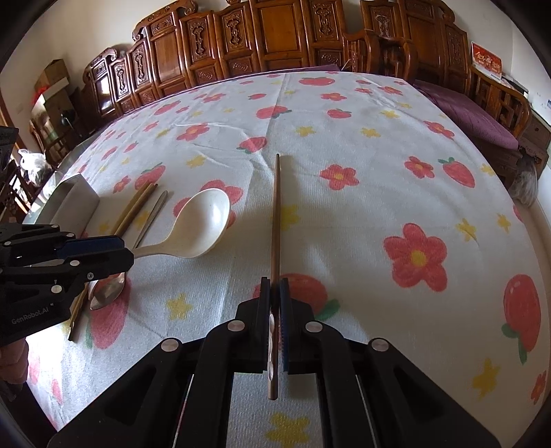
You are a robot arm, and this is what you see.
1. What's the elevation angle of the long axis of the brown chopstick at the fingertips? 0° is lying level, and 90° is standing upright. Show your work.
Ends: upper (277, 153); lower (273, 399)
Axis, lower to upper (right, down, forward): (0.02, -0.74, 0.67)
Up: (-0.14, -0.60, -0.79)
Result: 5 deg
